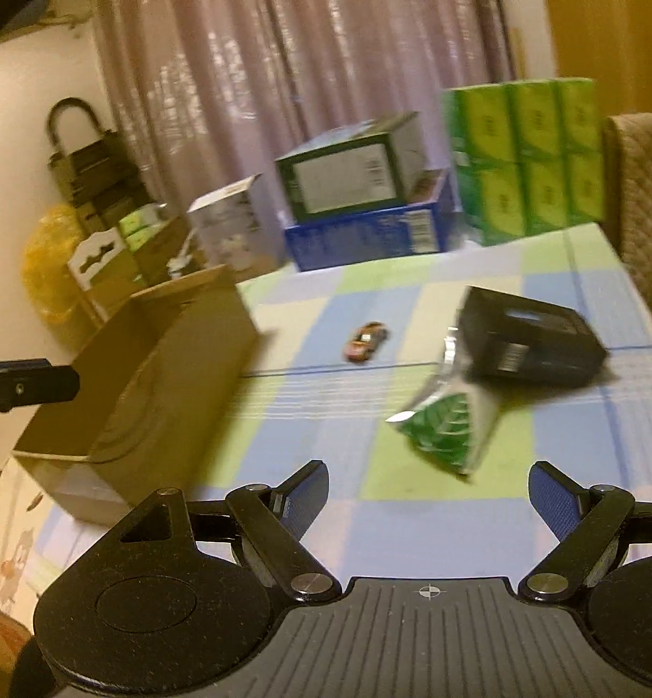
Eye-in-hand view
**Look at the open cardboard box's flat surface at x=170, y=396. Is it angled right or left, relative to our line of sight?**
right

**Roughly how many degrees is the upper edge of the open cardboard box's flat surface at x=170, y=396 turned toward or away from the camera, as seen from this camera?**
away by 6°

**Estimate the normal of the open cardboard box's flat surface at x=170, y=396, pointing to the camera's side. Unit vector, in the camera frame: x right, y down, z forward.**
[0.93, -0.11, -0.36]

